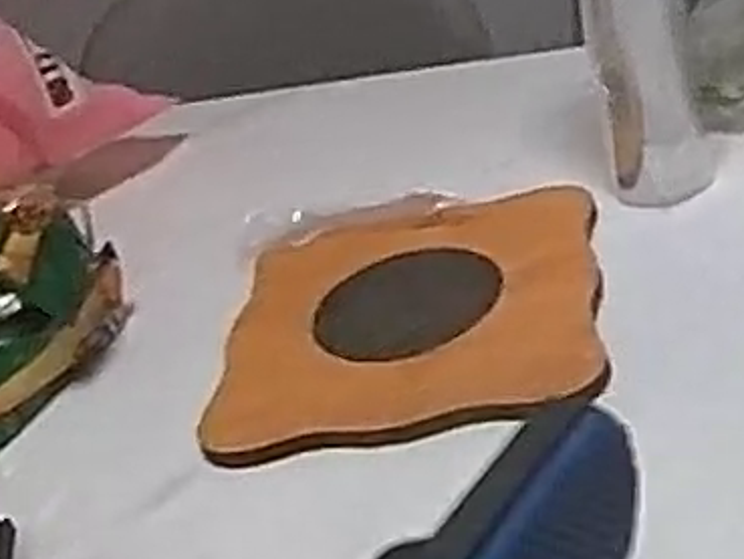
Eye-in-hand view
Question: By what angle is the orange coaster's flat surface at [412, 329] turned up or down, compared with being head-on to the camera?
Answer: 58 degrees up

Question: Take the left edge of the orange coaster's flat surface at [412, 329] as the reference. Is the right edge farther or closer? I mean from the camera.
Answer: closer

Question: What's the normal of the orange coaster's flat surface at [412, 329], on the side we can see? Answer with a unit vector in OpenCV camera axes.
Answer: x=-0.28, y=-0.84, z=-0.46

